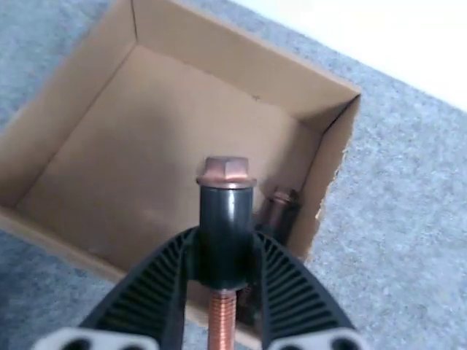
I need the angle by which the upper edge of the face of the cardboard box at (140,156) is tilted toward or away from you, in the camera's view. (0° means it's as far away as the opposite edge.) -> 23 degrees away
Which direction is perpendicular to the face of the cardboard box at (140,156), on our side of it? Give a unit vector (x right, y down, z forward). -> (0.14, -0.33, -0.93)
